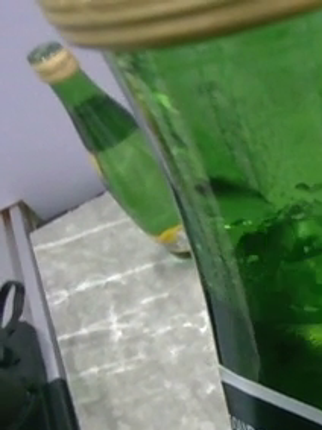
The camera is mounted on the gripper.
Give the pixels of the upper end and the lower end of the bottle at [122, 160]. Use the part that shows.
[46, 43] and [184, 257]
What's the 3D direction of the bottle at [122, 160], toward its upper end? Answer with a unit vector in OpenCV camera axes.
(-0.44, -0.83, -0.34)
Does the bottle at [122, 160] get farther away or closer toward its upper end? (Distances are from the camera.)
Closer.
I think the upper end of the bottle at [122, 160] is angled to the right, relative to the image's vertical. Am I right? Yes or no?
No.
